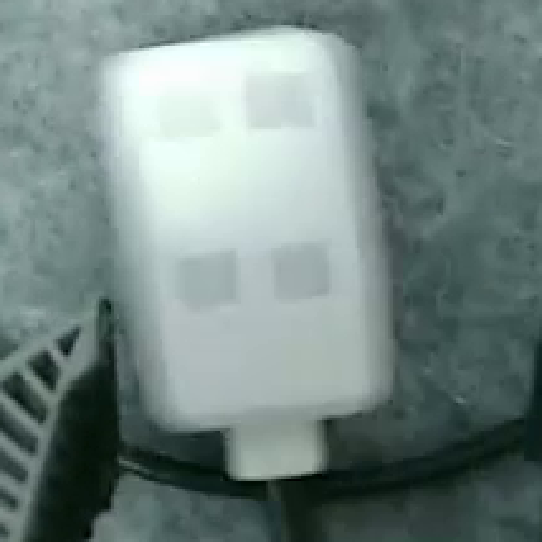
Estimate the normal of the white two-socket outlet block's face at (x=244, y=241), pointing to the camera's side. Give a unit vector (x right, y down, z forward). (0.10, 0.10, -0.99)
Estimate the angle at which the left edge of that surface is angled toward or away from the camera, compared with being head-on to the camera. 4 deg toward
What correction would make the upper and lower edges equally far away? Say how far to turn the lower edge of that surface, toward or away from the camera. turn it 4 deg toward the camera
